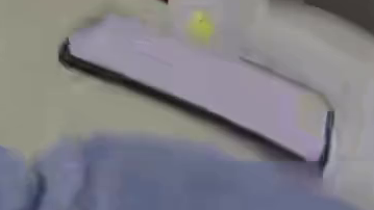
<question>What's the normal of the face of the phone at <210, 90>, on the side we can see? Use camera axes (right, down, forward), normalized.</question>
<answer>x=0.32, y=-0.83, z=-0.45</answer>
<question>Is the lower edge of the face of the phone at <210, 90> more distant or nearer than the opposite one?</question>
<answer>nearer</answer>
